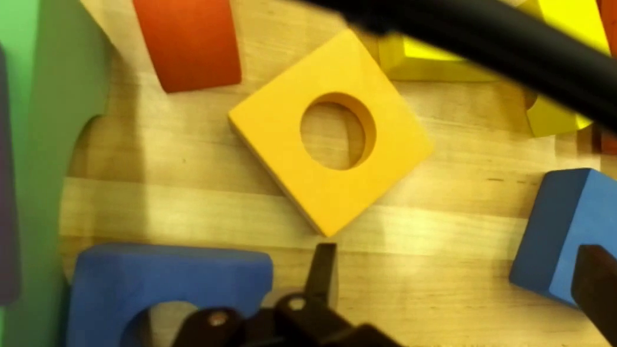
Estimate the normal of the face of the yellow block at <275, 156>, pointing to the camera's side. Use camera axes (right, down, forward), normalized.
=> x=0.16, y=-0.12, z=-0.98
